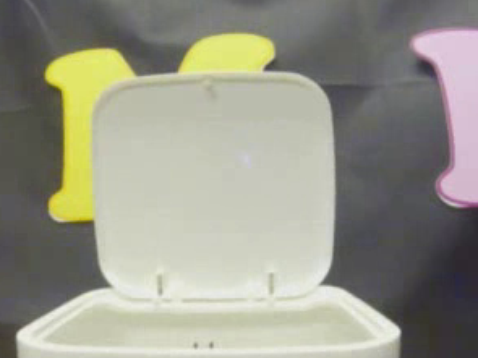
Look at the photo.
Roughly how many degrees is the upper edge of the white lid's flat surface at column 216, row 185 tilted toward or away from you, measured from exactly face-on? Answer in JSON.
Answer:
{"direction": "away", "degrees": 1}
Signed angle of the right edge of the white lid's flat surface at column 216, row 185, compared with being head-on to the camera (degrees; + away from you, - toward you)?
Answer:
-4
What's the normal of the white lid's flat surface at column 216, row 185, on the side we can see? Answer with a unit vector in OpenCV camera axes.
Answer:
[-0.02, -0.03, -1.00]
